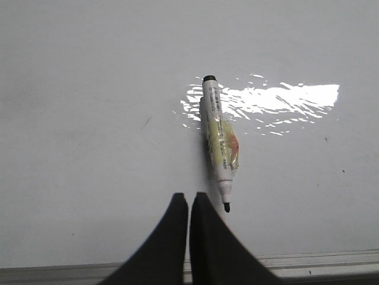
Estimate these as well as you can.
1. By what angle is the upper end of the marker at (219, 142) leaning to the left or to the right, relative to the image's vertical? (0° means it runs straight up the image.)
10° to the left.
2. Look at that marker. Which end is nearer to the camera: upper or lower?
The lower end.
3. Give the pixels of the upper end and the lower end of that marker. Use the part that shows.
(207, 75) and (231, 211)
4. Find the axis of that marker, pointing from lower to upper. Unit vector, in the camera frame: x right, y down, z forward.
x=-0.13, y=-0.94, z=0.31
